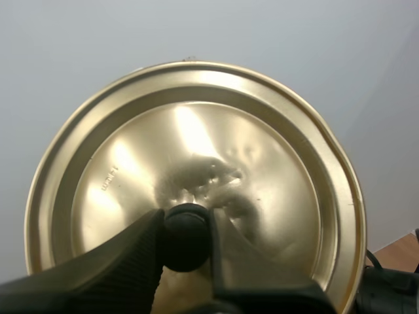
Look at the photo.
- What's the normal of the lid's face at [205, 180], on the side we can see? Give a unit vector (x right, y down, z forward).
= x=-0.07, y=-0.06, z=-1.00
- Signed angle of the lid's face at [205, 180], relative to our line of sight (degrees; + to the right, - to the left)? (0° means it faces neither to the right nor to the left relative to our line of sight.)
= -5
